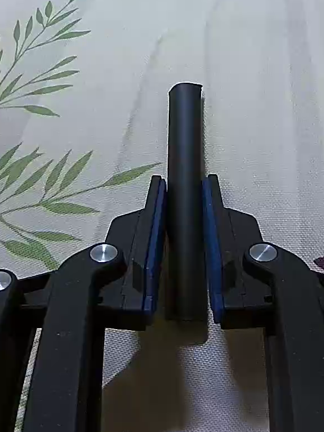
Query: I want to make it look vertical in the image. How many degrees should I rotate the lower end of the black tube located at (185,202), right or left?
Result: turn it left by 2 deg
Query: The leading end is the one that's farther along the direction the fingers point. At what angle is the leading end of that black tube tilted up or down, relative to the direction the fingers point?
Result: up by 38 deg
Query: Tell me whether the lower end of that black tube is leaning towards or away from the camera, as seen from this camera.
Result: towards the camera
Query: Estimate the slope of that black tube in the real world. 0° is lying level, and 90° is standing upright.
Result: 2 deg
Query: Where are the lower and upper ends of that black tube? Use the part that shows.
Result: (189,321) and (182,83)
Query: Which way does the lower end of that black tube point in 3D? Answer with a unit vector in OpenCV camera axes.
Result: x=-0.01, y=0.95, z=-0.32
